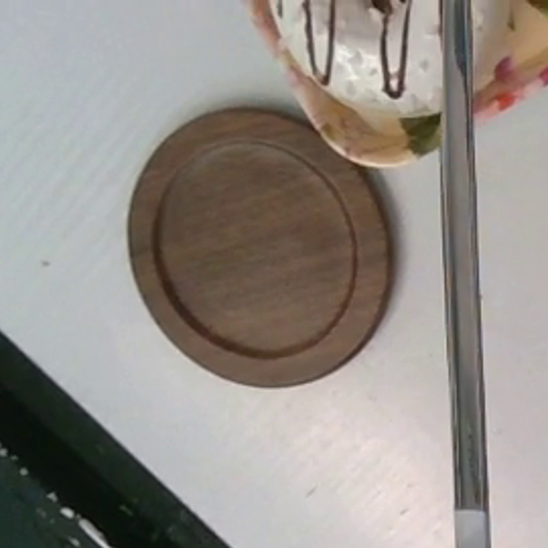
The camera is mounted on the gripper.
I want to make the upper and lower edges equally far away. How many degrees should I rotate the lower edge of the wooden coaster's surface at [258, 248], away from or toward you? turn it 4° toward me
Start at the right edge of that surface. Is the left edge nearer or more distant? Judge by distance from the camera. more distant
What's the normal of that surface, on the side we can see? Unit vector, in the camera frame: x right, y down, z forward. [-0.37, 0.09, -0.93]
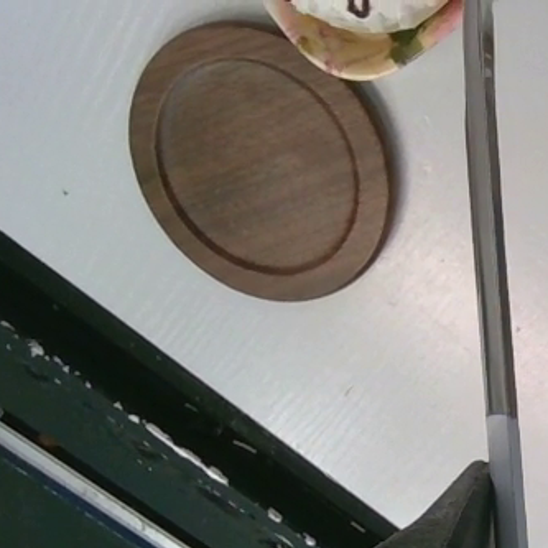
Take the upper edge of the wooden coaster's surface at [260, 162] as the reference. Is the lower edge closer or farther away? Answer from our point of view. farther away
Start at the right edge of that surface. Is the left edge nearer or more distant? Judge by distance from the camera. more distant
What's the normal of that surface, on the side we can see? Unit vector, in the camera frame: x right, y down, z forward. [-0.45, 0.32, -0.83]
